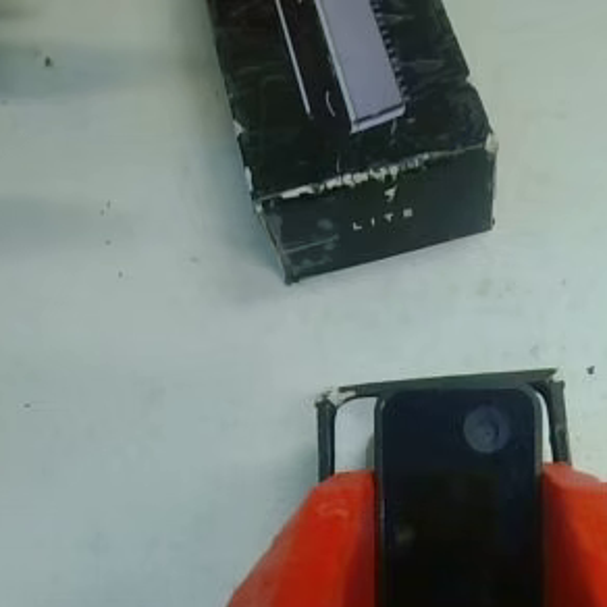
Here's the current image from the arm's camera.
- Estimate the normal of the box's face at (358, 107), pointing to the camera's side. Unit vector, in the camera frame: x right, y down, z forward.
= (-0.23, -0.57, -0.79)
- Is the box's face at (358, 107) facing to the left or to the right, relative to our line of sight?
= left
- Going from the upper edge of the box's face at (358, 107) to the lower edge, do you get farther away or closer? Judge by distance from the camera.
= closer
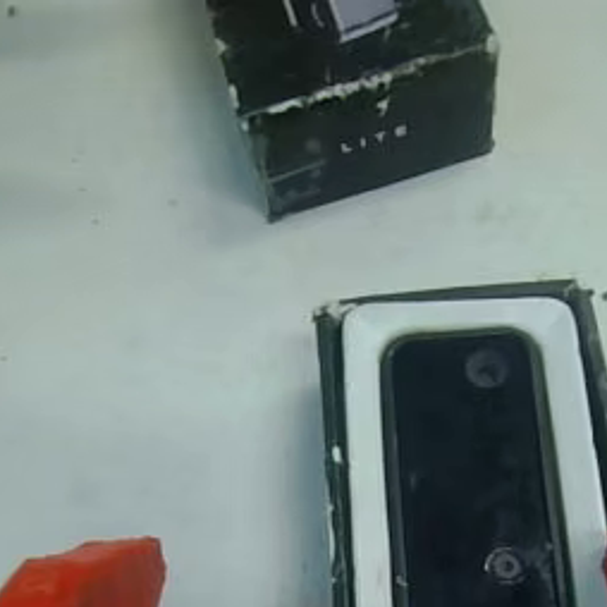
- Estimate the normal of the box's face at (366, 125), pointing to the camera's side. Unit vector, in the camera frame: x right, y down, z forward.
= (0.19, 0.70, -0.69)
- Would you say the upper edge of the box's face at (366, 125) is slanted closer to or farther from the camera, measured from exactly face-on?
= closer
